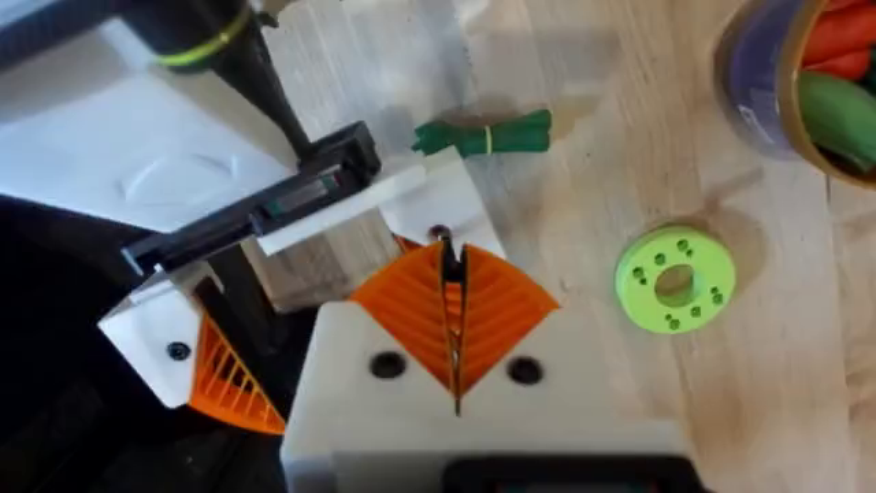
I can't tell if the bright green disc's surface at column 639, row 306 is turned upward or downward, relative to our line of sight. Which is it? down
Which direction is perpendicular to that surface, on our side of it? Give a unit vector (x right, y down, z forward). [-0.06, 0.34, -0.94]
